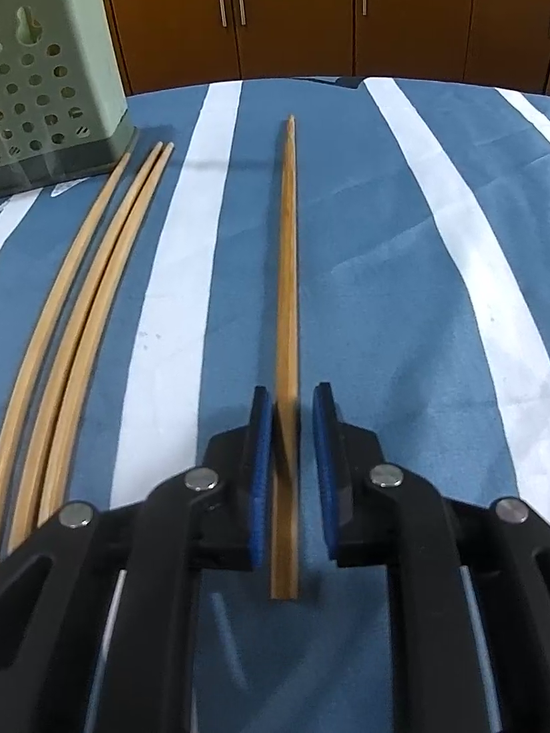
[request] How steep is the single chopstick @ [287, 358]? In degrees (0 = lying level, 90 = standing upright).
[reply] 0°.
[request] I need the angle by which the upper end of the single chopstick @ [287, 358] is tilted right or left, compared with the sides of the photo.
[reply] Right by 1°.
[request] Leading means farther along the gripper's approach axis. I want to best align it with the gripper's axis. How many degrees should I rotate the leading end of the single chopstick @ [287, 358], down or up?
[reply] Turn it down by 36°.
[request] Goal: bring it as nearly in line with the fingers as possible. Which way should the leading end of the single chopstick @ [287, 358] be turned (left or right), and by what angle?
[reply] 0°.
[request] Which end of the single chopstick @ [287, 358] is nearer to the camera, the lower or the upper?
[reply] Lower.
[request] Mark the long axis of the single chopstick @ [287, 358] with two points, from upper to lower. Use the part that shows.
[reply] [290, 115] and [285, 599]
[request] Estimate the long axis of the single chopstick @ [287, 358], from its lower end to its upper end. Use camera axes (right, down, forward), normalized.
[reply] (0.03, -0.86, 0.50)
